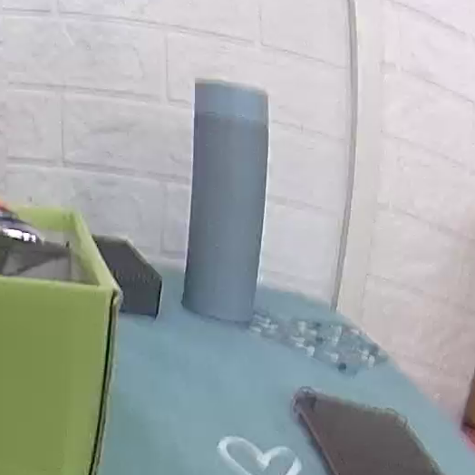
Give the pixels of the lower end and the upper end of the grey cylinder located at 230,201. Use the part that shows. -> 216,318 and 234,84
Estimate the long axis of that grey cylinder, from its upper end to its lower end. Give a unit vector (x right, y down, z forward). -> (-0.18, 0.98, 0.13)
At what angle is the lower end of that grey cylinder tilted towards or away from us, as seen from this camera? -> Away by 5 deg
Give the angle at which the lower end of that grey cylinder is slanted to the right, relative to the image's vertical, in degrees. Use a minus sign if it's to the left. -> -5
